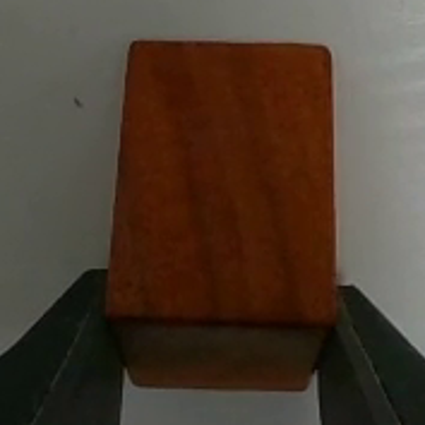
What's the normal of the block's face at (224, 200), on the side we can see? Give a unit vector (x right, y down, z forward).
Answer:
[0.05, -0.29, -0.96]
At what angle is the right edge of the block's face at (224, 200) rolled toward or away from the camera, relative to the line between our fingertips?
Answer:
4° away from the camera
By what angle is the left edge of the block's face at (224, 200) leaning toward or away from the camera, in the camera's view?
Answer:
4° toward the camera
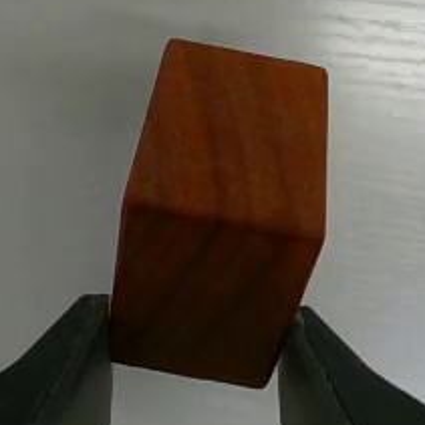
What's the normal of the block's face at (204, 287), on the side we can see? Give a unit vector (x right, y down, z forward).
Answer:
[-0.05, 0.67, -0.74]
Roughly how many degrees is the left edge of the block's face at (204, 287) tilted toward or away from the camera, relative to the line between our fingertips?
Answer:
4° away from the camera
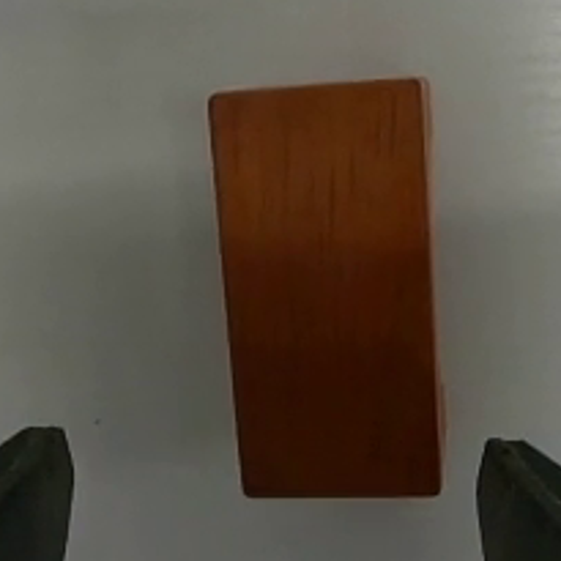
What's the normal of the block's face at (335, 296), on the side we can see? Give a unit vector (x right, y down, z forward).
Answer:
[-0.16, 0.22, -0.96]
